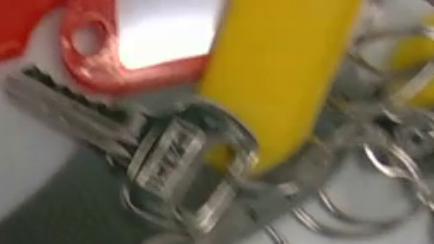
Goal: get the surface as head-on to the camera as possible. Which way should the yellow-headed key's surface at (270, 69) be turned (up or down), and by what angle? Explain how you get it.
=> Normal (right, down, forward): x=-0.03, y=-0.12, z=-0.99
Result: Turn it down by 10°.
